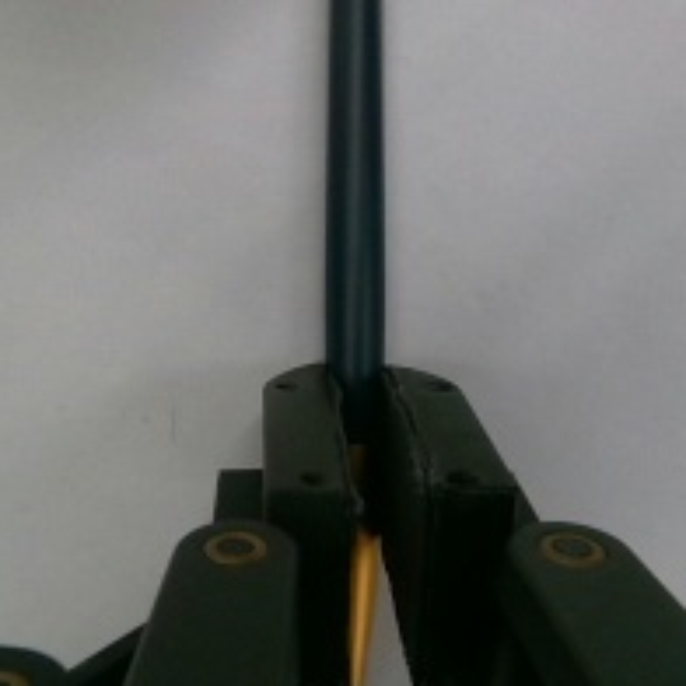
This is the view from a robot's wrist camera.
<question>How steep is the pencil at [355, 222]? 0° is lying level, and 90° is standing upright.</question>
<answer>0°</answer>
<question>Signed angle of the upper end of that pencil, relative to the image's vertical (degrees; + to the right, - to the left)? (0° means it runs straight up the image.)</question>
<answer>1</answer>
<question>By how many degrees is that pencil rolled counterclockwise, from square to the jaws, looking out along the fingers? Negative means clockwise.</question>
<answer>0</answer>
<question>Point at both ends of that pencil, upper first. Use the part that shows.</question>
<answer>[358, 0] and [353, 418]</answer>
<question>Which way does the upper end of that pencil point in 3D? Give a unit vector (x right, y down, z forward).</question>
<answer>x=0.01, y=-1.00, z=-0.04</answer>
